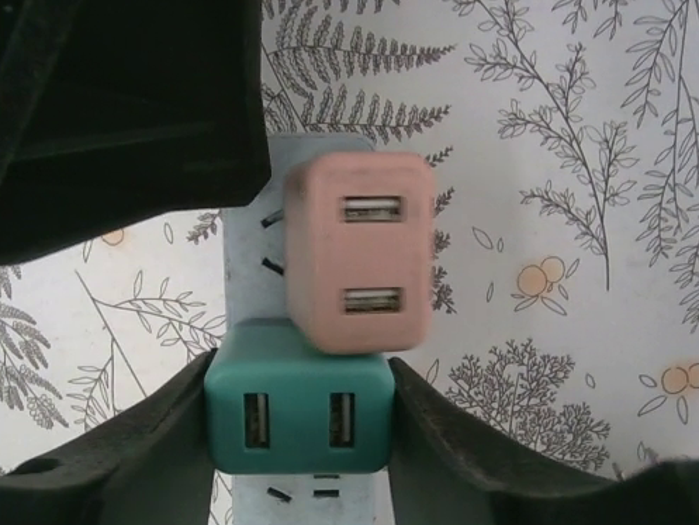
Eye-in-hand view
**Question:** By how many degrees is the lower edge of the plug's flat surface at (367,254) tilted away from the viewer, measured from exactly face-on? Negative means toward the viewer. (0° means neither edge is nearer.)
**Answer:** 7

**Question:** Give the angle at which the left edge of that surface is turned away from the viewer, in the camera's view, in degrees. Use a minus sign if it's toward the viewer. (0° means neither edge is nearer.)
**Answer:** -9

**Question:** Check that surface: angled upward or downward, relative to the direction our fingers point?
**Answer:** upward

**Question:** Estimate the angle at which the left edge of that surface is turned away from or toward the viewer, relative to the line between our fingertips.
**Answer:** 3 deg toward the viewer

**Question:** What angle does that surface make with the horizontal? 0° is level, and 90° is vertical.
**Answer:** 5 deg

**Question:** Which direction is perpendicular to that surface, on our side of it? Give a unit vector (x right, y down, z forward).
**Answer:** x=0.13, y=0.14, z=-0.98

